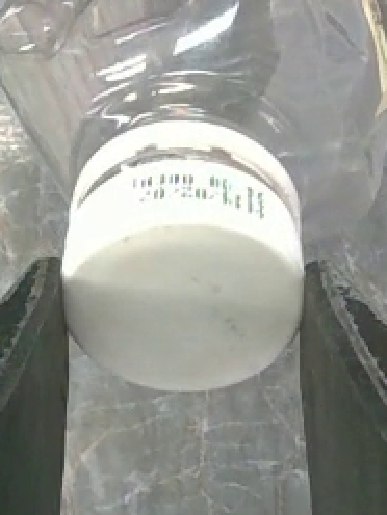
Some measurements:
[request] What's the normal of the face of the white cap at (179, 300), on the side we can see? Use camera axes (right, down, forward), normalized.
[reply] x=0.01, y=0.54, z=-0.84
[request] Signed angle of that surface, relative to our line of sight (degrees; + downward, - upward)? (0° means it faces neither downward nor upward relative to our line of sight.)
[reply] 35
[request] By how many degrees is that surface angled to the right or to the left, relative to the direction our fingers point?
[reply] to the right by 1°
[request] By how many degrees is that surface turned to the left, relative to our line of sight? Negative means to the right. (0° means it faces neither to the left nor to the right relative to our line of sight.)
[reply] 0
